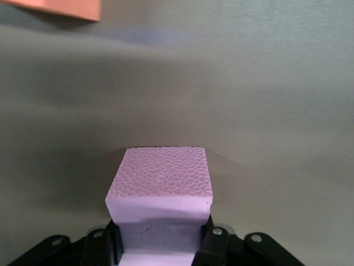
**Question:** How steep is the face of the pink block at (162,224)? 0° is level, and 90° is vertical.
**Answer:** 2 degrees.

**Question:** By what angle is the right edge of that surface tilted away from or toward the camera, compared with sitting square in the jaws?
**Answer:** 1 degree toward.

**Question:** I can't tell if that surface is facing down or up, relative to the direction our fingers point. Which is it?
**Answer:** Down.

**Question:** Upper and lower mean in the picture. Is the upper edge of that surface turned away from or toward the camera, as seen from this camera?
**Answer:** Toward.

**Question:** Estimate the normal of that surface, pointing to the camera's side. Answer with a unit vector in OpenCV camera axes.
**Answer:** [-0.01, 0.40, -0.92]

